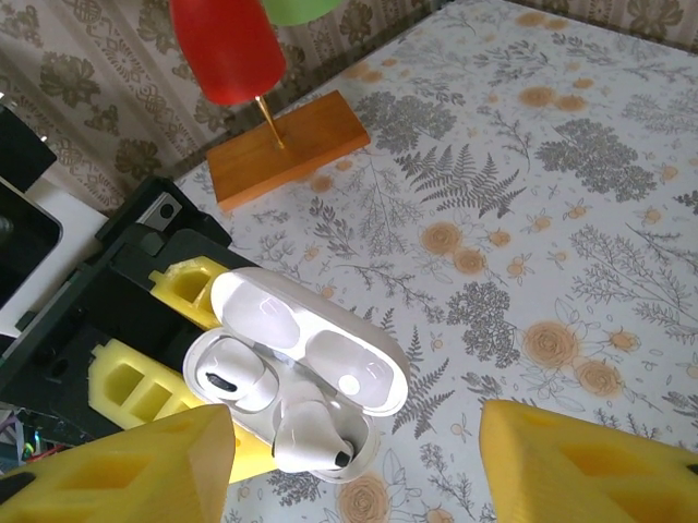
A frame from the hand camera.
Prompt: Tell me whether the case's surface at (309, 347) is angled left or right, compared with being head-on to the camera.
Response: Left.

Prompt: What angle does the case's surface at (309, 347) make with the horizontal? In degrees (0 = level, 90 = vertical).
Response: 52°.

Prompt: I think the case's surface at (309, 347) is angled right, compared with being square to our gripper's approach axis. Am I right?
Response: No.

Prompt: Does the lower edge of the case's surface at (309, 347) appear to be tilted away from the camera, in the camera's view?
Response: Yes.

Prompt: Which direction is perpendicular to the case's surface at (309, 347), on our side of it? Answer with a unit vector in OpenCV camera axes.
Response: [-0.42, 0.31, -0.85]

